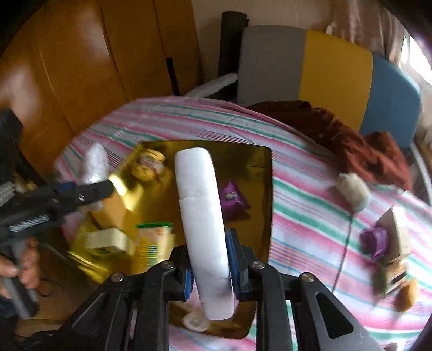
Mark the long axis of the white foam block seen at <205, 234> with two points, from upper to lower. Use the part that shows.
<192, 148> and <221, 319>
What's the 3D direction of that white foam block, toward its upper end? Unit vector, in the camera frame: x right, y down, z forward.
x=-0.16, y=-0.98, z=0.10
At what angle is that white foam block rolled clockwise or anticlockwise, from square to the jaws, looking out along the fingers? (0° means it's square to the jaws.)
Anticlockwise by 9°.
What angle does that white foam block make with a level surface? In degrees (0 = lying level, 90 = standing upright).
37°.
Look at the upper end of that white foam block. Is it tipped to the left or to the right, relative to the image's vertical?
Left.
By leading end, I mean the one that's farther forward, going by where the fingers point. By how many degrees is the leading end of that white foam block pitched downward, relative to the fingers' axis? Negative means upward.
-74
